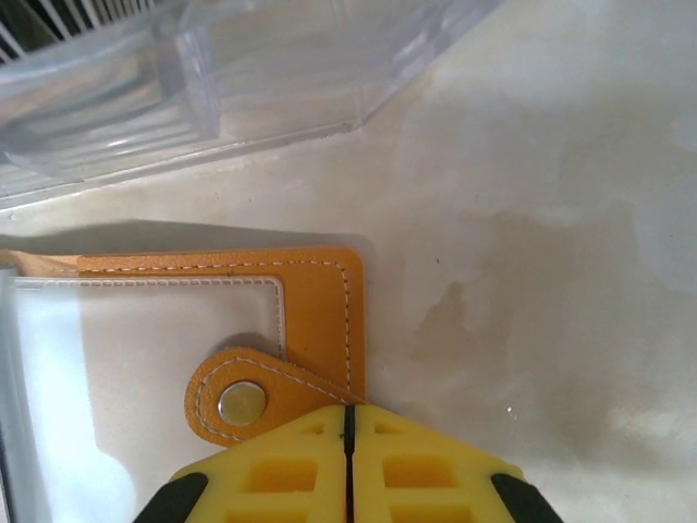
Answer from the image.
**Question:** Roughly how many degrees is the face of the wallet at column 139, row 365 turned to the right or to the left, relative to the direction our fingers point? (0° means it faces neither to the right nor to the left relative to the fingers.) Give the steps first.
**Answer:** Normal (right, down, forward): (-0.04, 0.15, -0.99)
Fingers: (0.00, -0.42, 0.91)
Result: 2 degrees left

